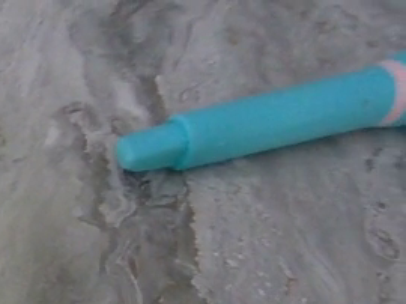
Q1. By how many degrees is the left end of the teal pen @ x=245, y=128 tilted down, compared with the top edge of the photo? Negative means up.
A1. 14

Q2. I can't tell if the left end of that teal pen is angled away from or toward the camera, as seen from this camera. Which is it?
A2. toward

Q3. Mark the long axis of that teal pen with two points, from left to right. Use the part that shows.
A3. x=117, y=158 and x=405, y=88

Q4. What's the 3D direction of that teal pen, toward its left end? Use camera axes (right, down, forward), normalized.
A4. (-0.82, 0.15, -0.55)

